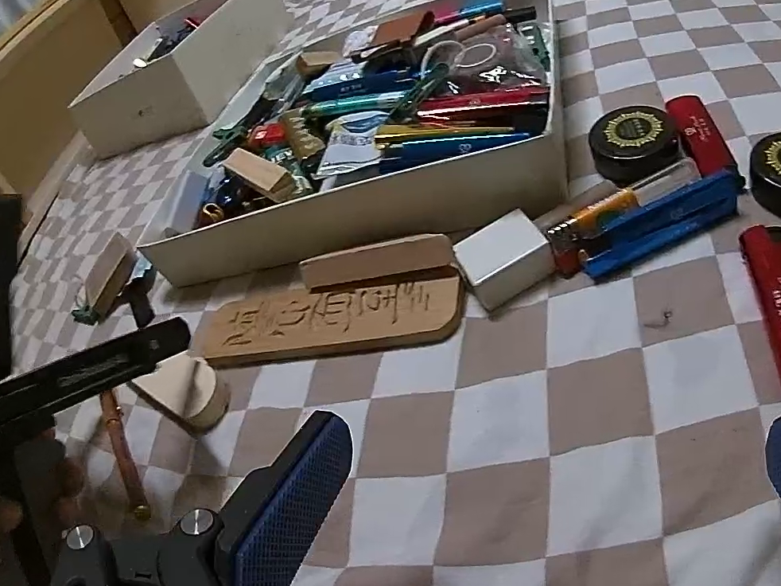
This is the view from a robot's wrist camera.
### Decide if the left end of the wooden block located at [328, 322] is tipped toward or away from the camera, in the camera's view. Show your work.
Ends: left [194, 337]; right [465, 305]
Axis, right to left (right, down, forward): (-0.88, 0.12, 0.46)
Result: Away from the camera

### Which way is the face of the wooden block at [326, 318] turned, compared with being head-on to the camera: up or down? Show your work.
Normal (right, down, forward): (-0.43, -0.62, -0.66)
Result: Up

